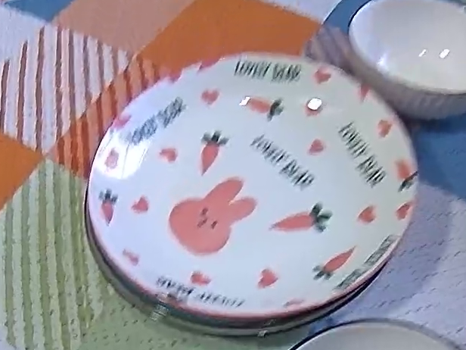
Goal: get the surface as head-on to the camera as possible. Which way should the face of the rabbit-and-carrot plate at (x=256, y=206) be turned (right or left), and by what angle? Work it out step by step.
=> Normal (right, down, forward): (-0.06, -0.61, -0.79)
Result: Turn it right by 2°.
